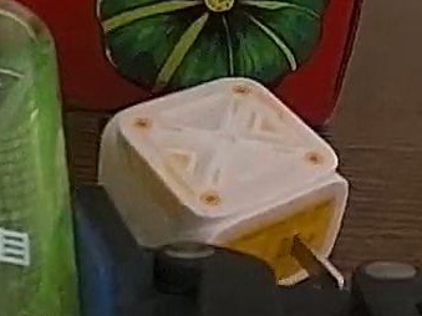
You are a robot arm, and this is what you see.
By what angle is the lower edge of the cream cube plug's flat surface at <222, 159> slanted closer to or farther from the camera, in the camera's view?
Closer by 49 deg.
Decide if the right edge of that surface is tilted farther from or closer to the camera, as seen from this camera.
Farther.
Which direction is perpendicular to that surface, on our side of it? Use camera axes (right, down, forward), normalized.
[0.11, -0.75, -0.65]
